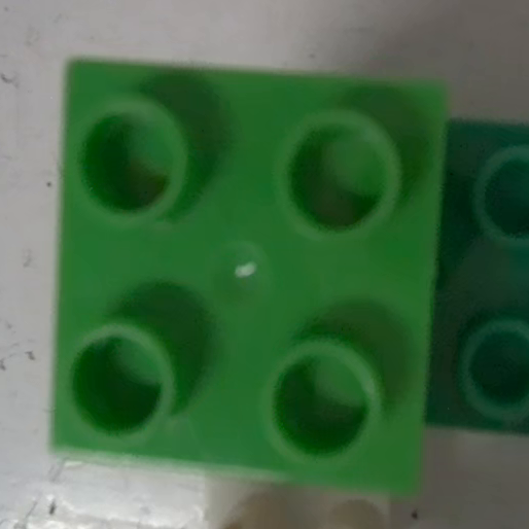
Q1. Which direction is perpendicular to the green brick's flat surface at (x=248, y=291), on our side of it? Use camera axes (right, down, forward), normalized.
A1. x=-0.22, y=0.07, z=-0.97

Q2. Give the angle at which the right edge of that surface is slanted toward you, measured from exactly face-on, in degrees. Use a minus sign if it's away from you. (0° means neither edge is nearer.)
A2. 14

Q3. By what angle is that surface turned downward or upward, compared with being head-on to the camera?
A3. down by 6 deg

